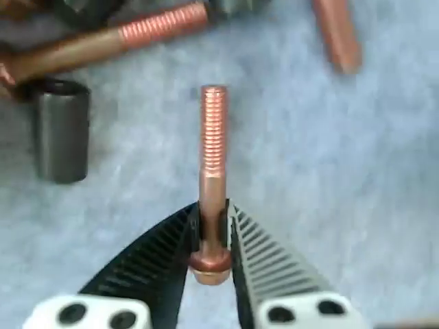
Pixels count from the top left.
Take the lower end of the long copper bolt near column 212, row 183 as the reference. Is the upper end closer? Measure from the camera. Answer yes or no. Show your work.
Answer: Ends: upper column 215, row 85; lower column 209, row 284
Axis, lower to upper (right, down, forward): [0.03, -0.93, -0.35]
Result: Yes
